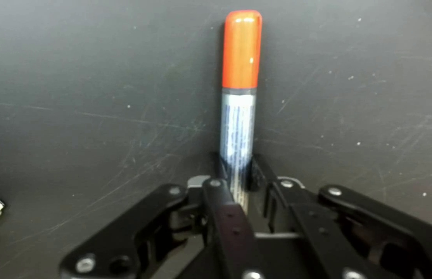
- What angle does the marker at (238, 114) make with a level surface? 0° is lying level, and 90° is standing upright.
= 0°
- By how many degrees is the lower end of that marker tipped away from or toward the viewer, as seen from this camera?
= away from the viewer by 15°
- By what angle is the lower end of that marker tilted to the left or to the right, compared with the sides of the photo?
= to the left by 2°
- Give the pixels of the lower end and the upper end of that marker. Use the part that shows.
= (235, 211) and (241, 10)
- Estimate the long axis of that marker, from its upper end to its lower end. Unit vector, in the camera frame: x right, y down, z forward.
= [0.00, 0.95, 0.32]
